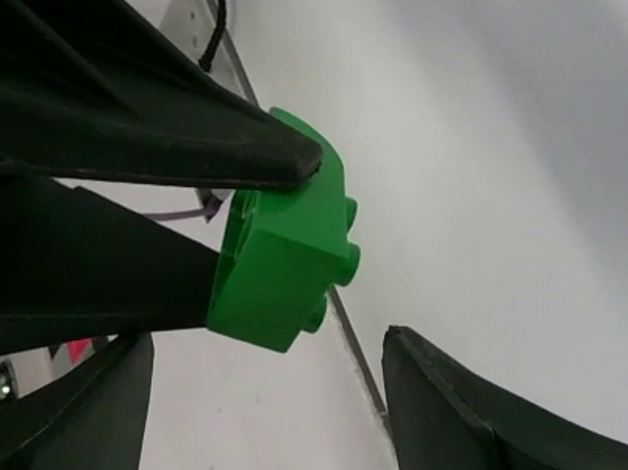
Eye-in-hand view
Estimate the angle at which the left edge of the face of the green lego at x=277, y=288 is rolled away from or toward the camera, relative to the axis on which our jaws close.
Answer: Away by 5 degrees
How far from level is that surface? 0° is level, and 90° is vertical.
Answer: 54 degrees
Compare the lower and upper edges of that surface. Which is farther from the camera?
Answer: Lower
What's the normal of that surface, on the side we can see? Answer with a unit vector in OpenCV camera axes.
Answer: (-0.03, 0.61, -0.79)
